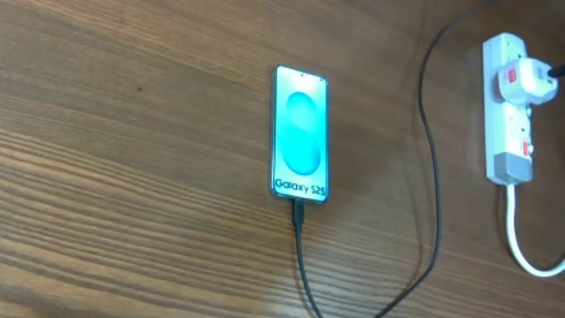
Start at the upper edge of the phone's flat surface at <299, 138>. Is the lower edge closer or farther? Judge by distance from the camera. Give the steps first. Normal (right, down, forward): x=0.57, y=-0.28, z=-0.77
Result: Closer
